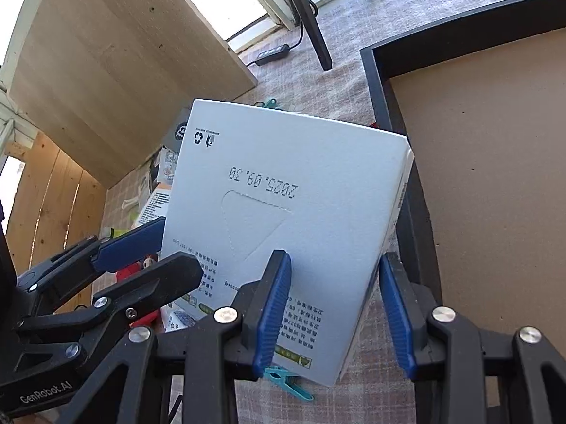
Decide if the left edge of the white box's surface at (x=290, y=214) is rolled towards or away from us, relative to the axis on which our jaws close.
Away from us.

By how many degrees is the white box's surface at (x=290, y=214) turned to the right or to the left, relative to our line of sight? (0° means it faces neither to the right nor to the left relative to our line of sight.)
To the left by 28 degrees.

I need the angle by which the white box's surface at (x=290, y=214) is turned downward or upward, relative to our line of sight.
Downward by 3 degrees.

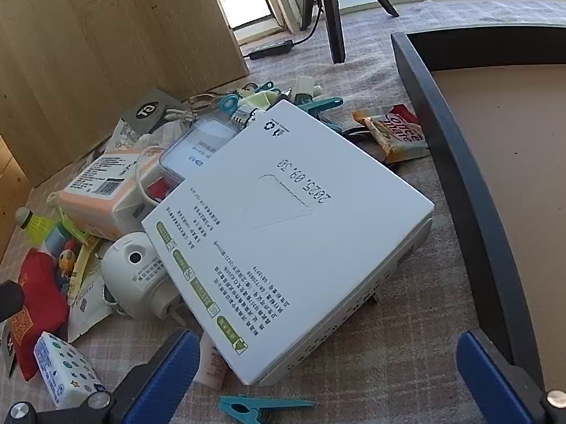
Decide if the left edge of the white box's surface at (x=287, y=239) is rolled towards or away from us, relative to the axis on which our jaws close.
Away from us.

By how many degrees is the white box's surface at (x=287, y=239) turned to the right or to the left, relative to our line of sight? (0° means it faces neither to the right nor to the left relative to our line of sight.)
To the left by 19 degrees.

